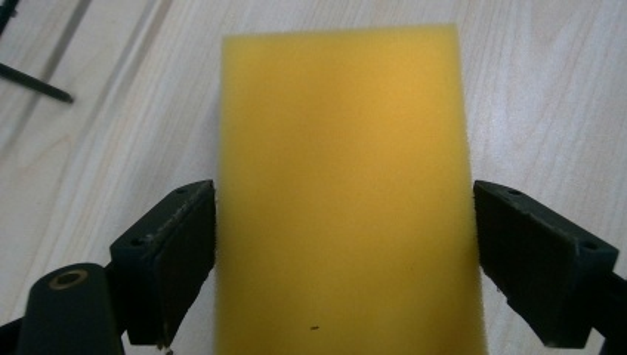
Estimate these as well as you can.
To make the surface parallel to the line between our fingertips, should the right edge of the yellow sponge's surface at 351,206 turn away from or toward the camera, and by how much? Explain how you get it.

Normal (right, down, forward): (-0.06, -0.16, -0.99)
Line between the fingertips: (1.00, 0.00, 0.00)
Result: Turn it 3 degrees away from the camera

